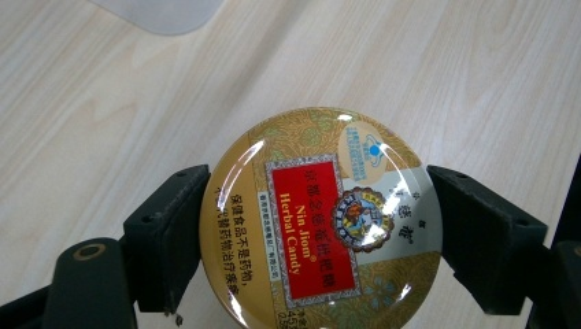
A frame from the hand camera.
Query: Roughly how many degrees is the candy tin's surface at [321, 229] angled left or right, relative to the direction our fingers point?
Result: 4° right
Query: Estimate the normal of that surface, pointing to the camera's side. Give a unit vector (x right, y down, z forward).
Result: (0.06, -0.12, -0.99)
